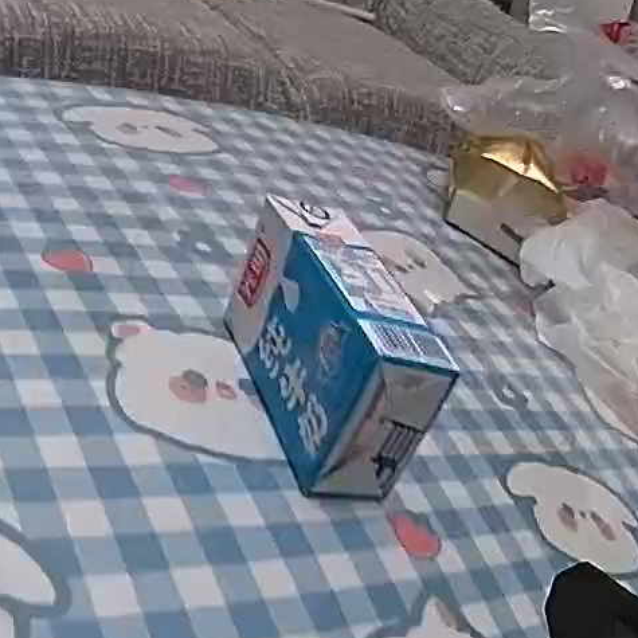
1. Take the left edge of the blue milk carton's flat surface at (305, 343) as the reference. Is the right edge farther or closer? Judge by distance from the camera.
closer
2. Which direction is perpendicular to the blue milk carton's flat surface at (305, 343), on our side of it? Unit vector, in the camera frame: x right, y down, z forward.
x=-0.85, y=-0.11, z=-0.51
